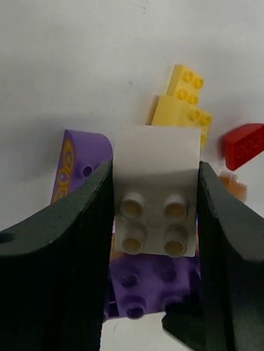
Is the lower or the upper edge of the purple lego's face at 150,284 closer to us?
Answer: The upper edge
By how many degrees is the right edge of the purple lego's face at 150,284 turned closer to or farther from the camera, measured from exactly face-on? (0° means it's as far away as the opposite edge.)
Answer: Closer to the camera by 5 degrees
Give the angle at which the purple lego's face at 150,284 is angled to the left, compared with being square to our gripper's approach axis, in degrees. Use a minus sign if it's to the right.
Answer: 1
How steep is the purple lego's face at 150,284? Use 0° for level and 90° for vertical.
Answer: 48 degrees
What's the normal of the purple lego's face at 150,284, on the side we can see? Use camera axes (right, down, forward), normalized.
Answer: [-0.12, 0.35, -0.93]
